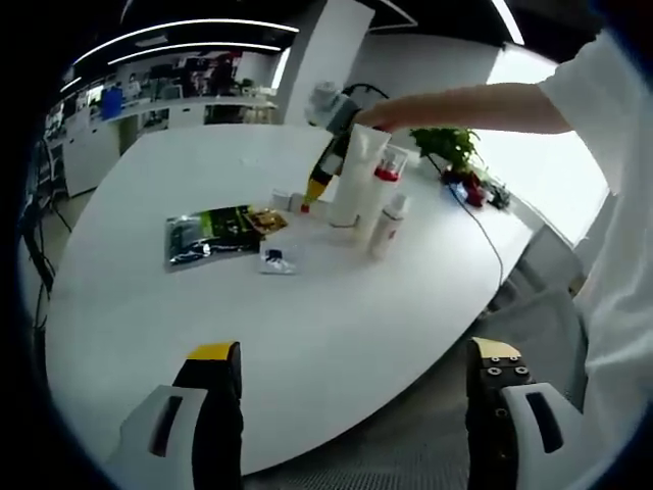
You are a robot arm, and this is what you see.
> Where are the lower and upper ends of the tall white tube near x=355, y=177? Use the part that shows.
x=337, y=227 and x=373, y=127
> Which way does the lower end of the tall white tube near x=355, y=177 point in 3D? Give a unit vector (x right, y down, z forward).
(-0.25, 0.76, 0.59)
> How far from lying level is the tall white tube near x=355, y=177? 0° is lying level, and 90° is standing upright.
88°.
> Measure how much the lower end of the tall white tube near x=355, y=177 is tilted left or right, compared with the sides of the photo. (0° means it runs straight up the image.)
Left by 20°.
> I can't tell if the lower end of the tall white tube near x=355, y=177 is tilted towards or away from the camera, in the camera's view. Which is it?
Away.
